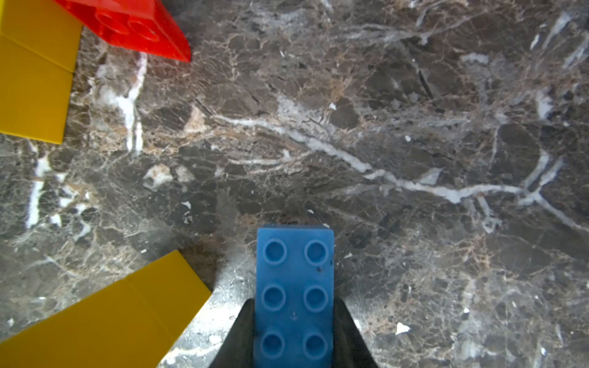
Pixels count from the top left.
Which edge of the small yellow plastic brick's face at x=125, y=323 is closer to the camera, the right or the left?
the left edge
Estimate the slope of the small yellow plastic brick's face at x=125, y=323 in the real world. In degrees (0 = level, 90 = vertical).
89°
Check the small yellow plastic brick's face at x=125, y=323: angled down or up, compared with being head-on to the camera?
up
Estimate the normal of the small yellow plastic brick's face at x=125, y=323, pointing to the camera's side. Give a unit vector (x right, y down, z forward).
(0.76, -0.64, 0.03)
